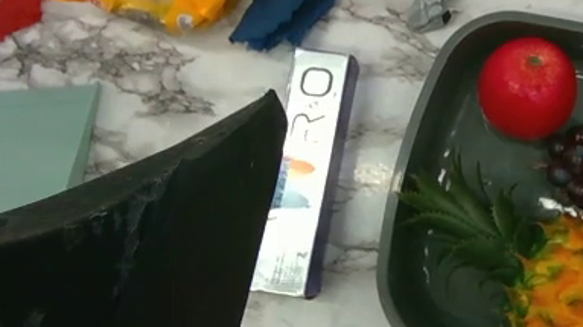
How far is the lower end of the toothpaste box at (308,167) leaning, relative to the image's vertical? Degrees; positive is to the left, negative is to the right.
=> 12
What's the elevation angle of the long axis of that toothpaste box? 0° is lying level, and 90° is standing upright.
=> 0°
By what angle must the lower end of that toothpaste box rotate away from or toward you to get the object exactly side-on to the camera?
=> turn it away from me by 3°
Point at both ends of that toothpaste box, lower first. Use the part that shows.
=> (283,294) and (332,52)
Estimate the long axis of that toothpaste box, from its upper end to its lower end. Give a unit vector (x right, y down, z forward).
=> [-0.18, 0.98, -0.05]
